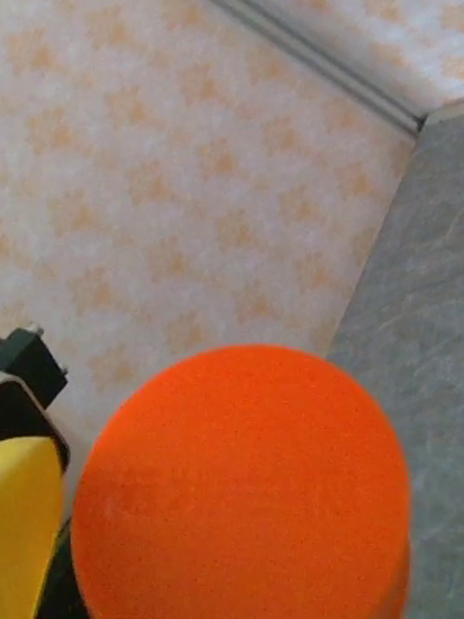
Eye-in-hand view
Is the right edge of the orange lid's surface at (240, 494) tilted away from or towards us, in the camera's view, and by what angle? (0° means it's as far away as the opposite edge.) 13 deg towards
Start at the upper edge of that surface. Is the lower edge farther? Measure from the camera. no
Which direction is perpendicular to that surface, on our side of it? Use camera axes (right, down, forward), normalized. (-0.21, -0.55, -0.81)
